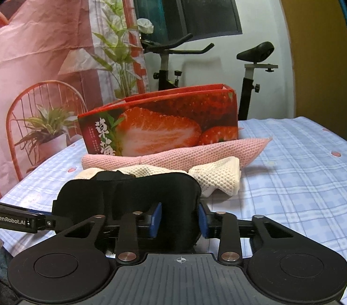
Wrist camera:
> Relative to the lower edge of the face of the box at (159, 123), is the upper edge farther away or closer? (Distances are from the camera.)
Closer.
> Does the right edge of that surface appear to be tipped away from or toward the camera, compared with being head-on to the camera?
Toward.
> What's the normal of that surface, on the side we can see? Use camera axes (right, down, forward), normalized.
x=-0.22, y=0.41, z=-0.88
